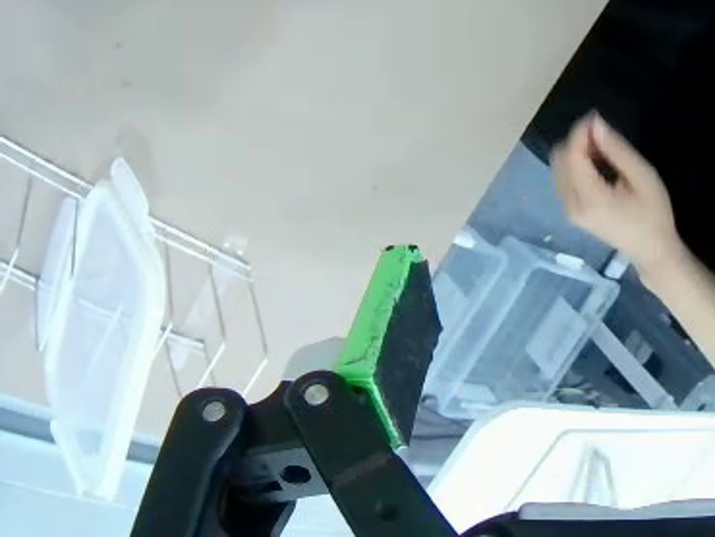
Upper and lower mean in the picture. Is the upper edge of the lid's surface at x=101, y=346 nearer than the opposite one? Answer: no
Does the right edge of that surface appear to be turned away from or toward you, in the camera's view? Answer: toward
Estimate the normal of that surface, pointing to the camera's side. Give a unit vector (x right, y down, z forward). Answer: x=-0.80, y=-0.18, z=-0.58
